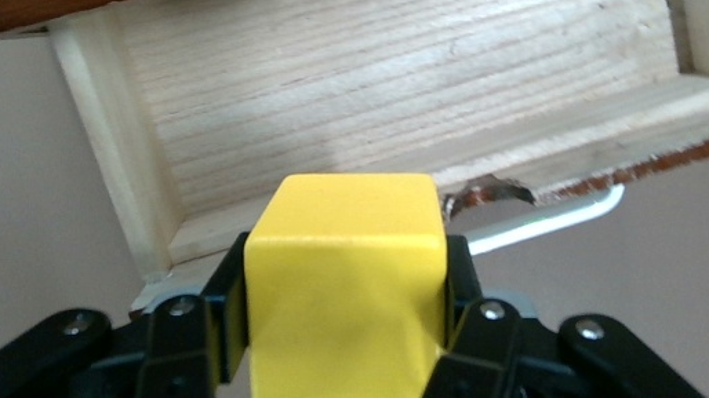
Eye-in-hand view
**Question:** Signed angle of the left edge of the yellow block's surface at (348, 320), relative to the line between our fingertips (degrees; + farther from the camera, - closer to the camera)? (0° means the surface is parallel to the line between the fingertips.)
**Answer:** 1

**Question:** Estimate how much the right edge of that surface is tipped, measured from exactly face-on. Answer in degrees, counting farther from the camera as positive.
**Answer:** -6

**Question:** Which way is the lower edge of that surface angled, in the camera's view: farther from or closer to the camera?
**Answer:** Farther.

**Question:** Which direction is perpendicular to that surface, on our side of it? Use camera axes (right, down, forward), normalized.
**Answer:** [-0.08, 0.33, -0.94]

